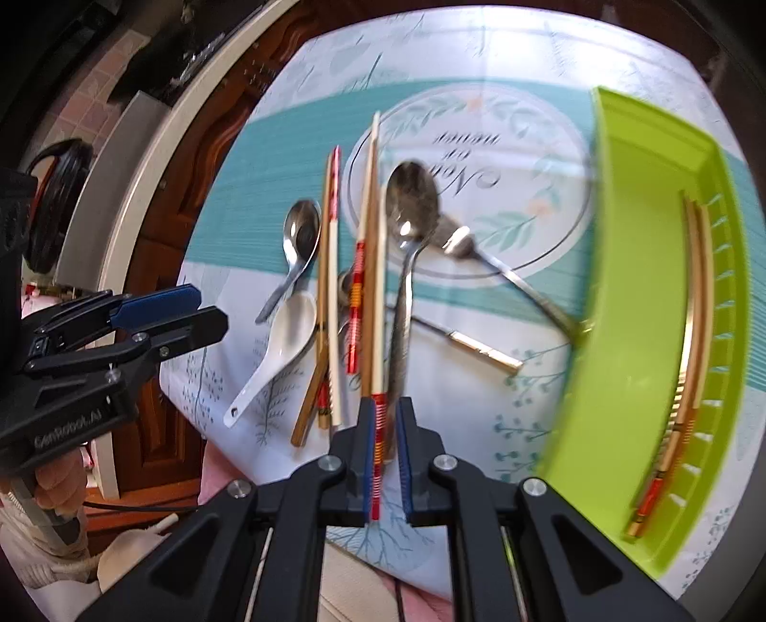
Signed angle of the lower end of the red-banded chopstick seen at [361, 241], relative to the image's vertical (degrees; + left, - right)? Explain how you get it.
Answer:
Ends: lower [350, 374]; upper [377, 112]
Result: 6
